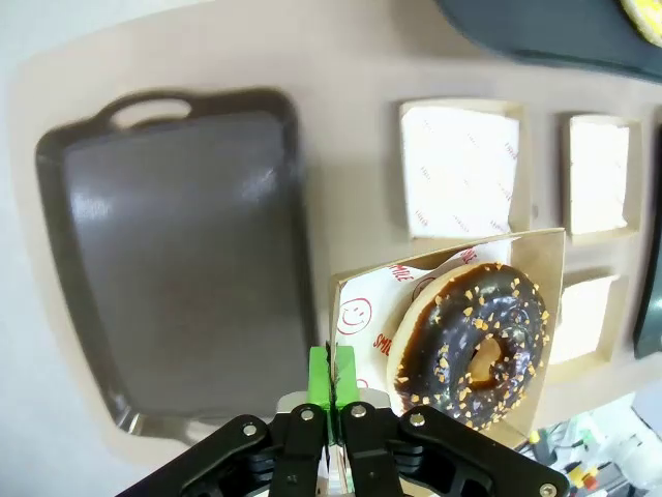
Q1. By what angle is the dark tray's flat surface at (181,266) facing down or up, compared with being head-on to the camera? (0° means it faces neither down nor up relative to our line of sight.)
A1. 20 degrees down

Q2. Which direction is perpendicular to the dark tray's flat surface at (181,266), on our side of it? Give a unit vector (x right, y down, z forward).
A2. x=0.06, y=0.28, z=-0.96

